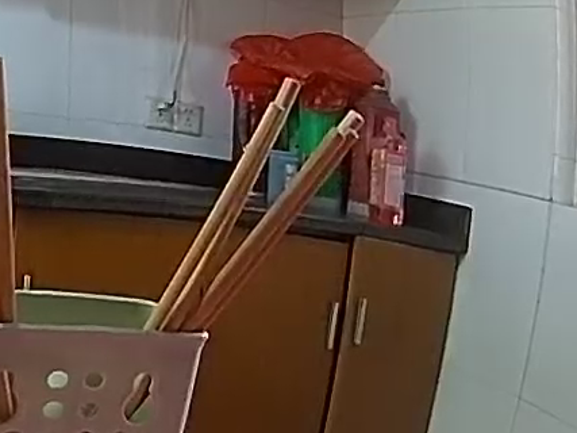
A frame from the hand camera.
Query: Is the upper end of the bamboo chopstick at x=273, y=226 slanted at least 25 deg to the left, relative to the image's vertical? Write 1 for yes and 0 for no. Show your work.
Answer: Ends: upper x=357, y=113; lower x=184, y=338
Result: 0
